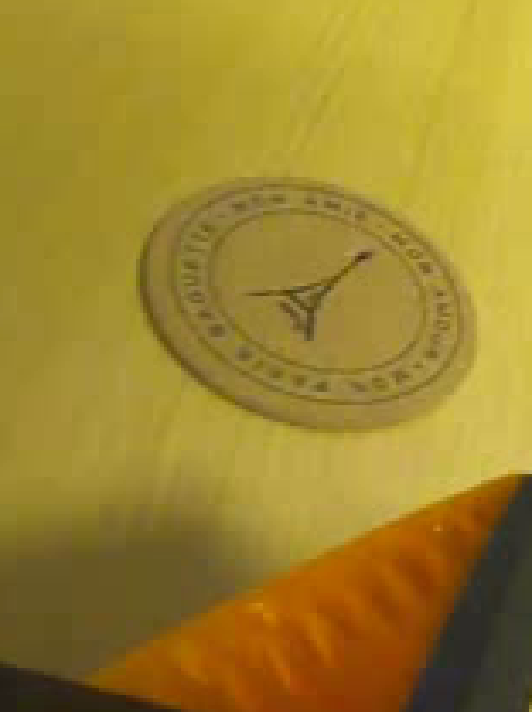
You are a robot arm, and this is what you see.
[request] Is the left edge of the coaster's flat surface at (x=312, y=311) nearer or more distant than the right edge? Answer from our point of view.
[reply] nearer
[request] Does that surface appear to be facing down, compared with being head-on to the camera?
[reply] no
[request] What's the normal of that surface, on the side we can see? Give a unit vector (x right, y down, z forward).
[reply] x=0.20, y=-0.52, z=-0.83
